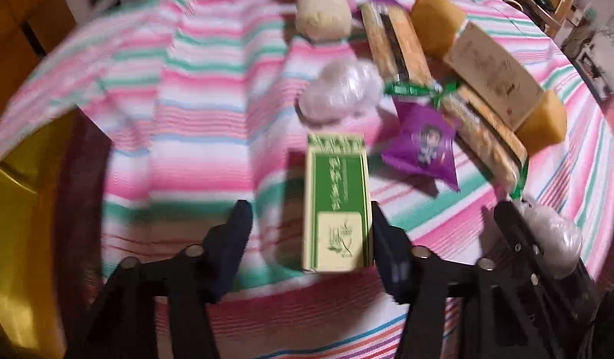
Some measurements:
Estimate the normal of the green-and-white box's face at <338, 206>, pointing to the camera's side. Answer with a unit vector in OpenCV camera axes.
(-0.02, -0.35, -0.94)
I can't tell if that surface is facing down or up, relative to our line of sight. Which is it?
up
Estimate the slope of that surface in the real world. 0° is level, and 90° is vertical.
3 degrees
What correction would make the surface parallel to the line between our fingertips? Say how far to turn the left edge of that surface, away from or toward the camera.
turn it toward the camera by 2 degrees
